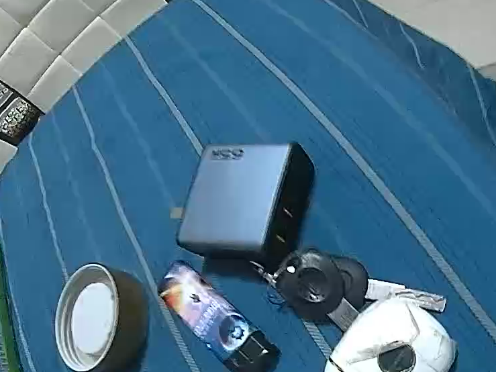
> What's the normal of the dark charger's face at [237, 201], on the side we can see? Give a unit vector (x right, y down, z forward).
(-0.44, -0.41, -0.80)
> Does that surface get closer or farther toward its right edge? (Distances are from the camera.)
closer
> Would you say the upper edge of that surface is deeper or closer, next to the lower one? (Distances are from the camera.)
deeper
